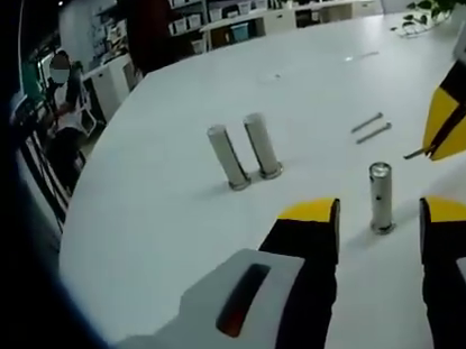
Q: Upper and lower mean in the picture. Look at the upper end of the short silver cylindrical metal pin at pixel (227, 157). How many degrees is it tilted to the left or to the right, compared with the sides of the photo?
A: 26 degrees to the left
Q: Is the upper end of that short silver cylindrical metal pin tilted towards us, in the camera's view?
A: Yep
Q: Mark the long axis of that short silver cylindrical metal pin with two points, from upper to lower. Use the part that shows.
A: (213, 125) and (243, 188)
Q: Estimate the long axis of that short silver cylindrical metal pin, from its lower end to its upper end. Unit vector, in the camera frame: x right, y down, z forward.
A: (-0.38, -0.73, -0.57)
